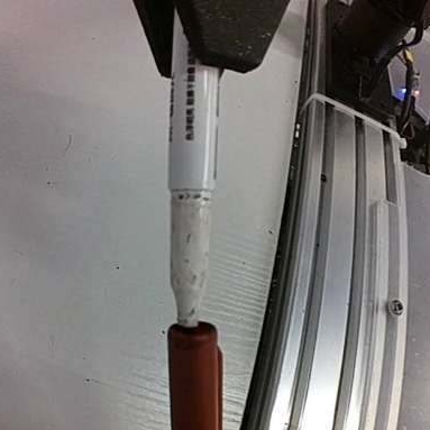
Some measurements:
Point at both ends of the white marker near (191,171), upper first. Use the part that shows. (195,16) and (188,326)
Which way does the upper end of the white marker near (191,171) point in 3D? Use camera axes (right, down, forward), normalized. [0.03, -1.00, -0.07]
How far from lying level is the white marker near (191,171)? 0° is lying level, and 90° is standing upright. 32°
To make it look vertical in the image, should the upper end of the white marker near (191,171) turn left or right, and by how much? Turn it 1° left
